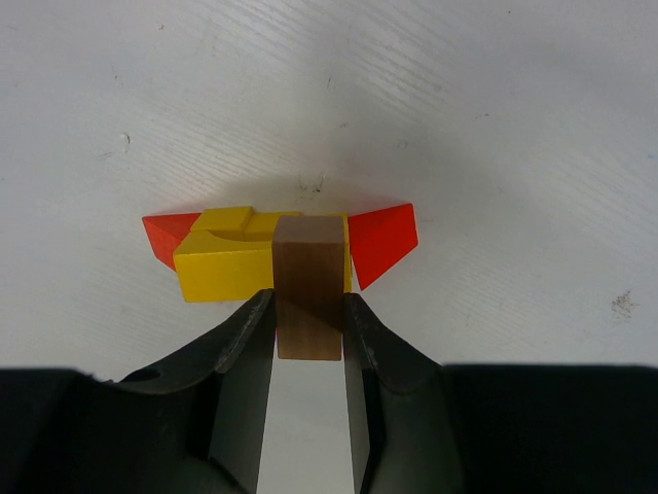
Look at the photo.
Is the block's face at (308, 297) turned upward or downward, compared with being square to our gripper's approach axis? up
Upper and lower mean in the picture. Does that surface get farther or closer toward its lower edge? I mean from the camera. farther
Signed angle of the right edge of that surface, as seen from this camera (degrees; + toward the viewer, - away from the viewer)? 5
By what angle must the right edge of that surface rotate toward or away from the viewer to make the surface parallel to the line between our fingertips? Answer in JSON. {"turn": "away", "degrees": 2}
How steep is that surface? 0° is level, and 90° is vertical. 2°
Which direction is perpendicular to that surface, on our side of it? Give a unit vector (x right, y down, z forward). (-0.03, 0.43, -0.90)
